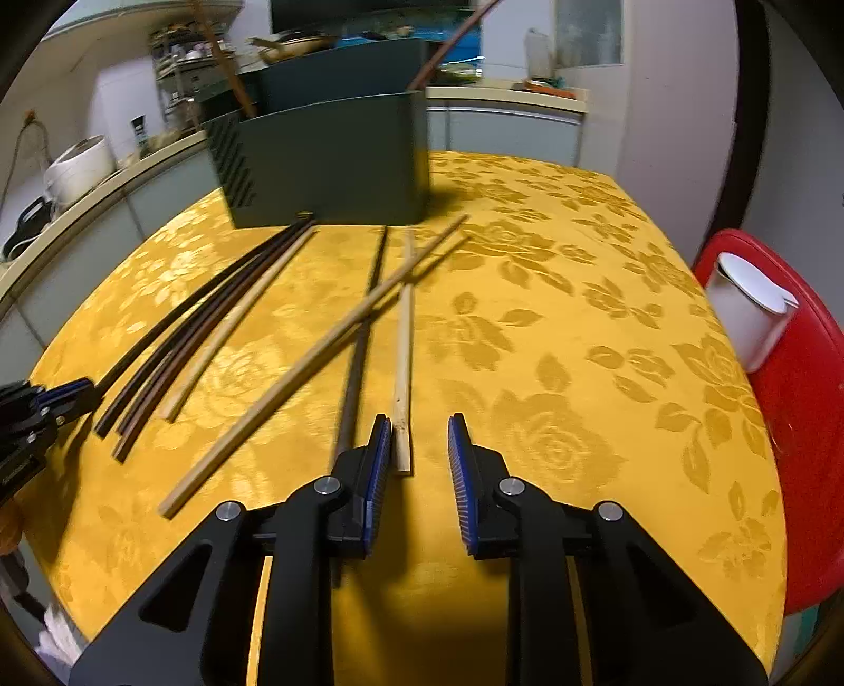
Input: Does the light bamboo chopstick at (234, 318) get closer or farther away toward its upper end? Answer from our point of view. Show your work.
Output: Ends: upper (316, 226); lower (166, 420)
Axis, lower to upper (right, down, forward): x=0.20, y=-0.71, z=0.67
Result: Farther away.
